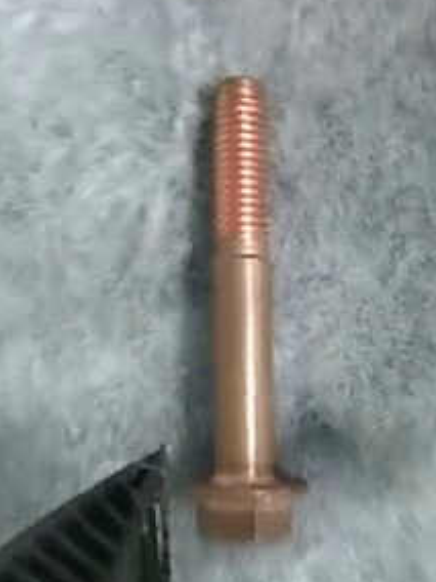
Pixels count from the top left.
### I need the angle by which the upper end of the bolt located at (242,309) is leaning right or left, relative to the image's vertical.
left by 1 degree

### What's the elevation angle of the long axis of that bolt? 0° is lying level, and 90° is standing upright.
2 degrees

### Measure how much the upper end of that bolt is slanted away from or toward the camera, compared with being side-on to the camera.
away from the camera by 4 degrees

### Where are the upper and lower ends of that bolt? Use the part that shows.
(237,76) and (247,540)

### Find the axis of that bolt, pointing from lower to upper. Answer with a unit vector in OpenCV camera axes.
x=-0.02, y=-1.00, z=0.09

